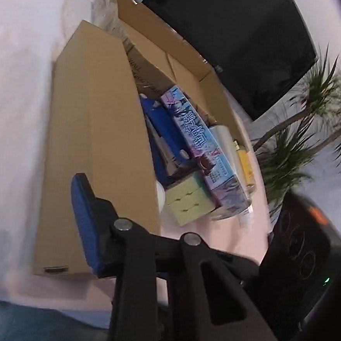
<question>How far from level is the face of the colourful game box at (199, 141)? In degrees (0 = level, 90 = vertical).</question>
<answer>78 deg.</answer>
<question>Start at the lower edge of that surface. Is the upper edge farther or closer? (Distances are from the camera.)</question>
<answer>Farther.</answer>
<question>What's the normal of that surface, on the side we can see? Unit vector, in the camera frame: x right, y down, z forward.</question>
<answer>[-0.43, -0.35, -0.83]</answer>
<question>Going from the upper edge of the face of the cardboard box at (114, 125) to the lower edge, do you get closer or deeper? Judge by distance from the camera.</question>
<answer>Closer.</answer>
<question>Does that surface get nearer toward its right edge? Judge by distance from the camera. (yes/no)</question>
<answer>No.</answer>
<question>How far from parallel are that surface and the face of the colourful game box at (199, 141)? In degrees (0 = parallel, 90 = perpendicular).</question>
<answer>73 deg.</answer>
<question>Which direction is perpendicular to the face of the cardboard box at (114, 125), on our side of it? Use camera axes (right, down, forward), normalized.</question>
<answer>[0.72, -0.42, -0.56]</answer>
